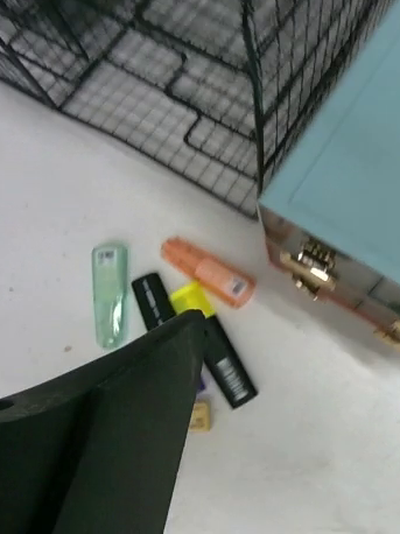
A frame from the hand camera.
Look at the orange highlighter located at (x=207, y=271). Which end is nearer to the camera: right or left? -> Right.
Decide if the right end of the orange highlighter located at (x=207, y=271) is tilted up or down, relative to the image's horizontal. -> Down.
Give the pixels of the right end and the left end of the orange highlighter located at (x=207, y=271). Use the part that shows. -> (x=249, y=298) and (x=163, y=242)
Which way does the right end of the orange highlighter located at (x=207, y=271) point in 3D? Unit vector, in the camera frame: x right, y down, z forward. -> (0.78, 0.52, -0.36)
